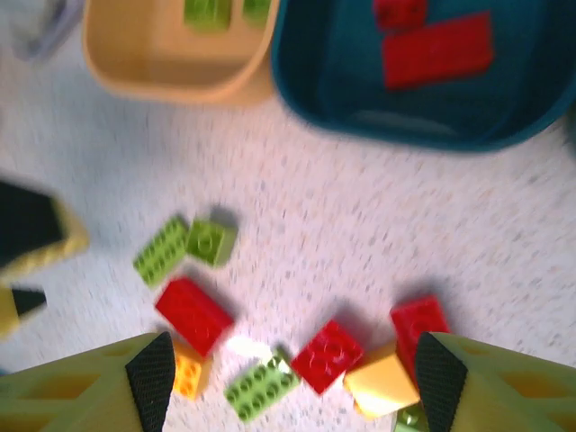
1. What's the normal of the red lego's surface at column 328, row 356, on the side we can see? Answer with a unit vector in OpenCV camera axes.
[-0.37, -0.11, -0.92]
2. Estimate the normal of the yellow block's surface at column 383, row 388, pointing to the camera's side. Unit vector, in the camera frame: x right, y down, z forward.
[-0.35, -0.03, -0.94]
